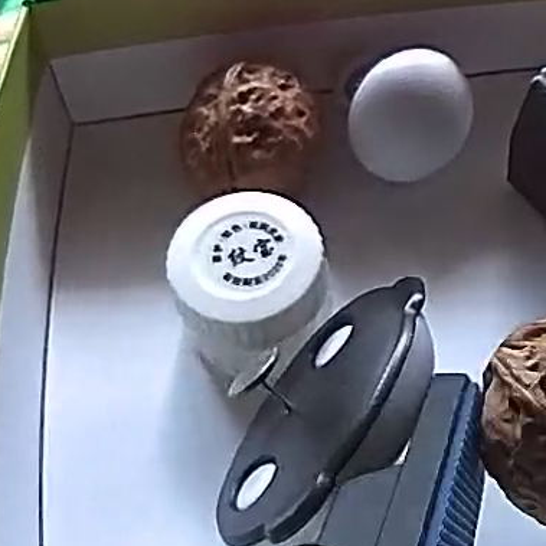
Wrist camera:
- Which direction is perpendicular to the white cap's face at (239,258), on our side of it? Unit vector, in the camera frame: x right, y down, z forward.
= x=-0.15, y=-0.55, z=-0.82
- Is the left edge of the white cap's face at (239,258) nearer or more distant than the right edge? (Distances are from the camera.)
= More distant.
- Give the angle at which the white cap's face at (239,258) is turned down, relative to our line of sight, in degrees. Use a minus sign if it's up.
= -35
